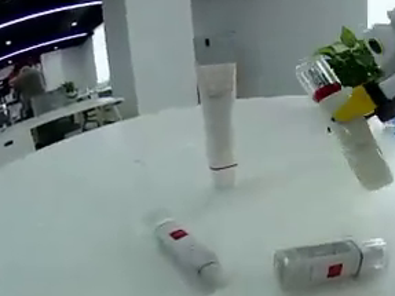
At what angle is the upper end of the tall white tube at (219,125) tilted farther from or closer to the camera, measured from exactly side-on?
11 degrees closer
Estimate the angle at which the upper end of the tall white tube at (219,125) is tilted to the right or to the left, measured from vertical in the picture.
5 degrees left
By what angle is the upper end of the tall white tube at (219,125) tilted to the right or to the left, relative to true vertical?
1 degree left
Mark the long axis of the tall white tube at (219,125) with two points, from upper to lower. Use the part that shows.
(214,64) and (223,187)
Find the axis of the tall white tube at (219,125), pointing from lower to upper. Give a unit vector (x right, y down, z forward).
x=-0.10, y=-0.96, z=-0.25
